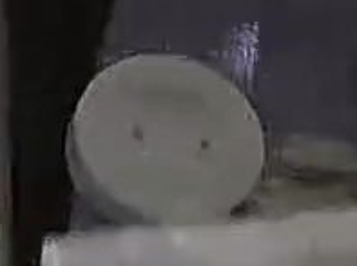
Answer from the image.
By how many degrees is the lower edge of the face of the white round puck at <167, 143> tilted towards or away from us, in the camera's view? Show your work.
Normal (right, down, forward): x=0.10, y=-0.51, z=-0.86
Result: Towards us by 30°
